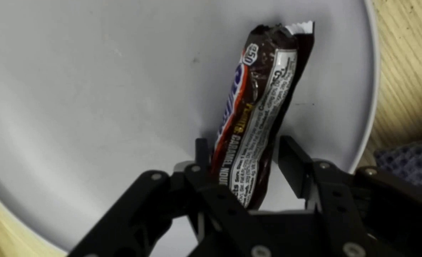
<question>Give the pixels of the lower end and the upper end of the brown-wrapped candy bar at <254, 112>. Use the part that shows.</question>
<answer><227, 201> and <283, 16></answer>
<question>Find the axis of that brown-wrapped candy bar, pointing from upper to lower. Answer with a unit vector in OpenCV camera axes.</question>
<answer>[-0.22, 0.90, 0.36]</answer>
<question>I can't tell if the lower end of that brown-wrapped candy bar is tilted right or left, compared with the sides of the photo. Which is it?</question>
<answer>Left.</answer>
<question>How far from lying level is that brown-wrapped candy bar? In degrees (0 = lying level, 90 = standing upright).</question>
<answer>2 deg.</answer>
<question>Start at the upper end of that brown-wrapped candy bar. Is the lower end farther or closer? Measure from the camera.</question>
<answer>Farther.</answer>
